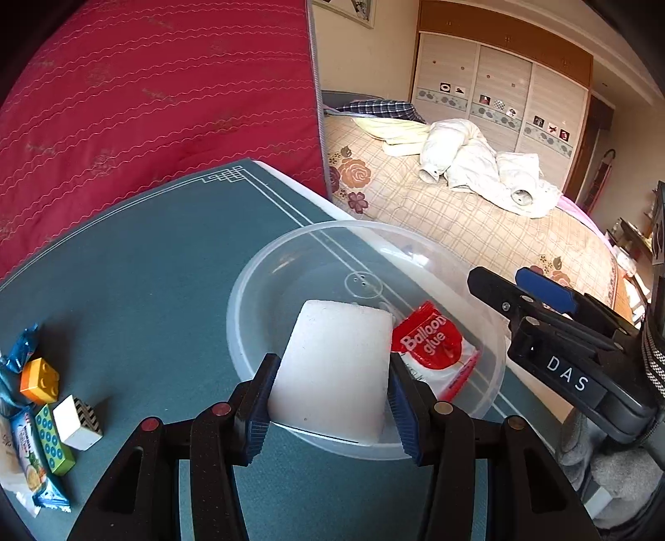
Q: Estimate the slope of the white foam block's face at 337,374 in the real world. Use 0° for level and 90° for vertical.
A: 5°
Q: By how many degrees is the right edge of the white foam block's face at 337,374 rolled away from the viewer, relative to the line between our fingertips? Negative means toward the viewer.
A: 1
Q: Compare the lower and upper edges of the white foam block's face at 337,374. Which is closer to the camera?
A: lower
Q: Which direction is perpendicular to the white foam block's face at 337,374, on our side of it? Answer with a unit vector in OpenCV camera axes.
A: (0.02, -0.69, -0.73)
